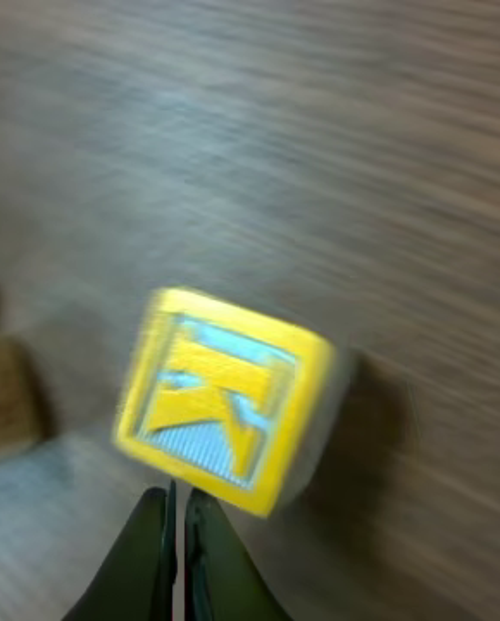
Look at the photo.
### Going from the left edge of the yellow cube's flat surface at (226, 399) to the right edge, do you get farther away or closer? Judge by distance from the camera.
closer

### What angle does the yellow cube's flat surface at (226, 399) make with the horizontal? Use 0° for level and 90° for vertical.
1 degree

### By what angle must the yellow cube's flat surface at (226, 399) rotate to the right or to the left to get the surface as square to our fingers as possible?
turn it right by 28 degrees

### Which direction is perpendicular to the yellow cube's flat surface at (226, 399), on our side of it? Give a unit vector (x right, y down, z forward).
x=-0.30, y=-0.10, z=-0.95

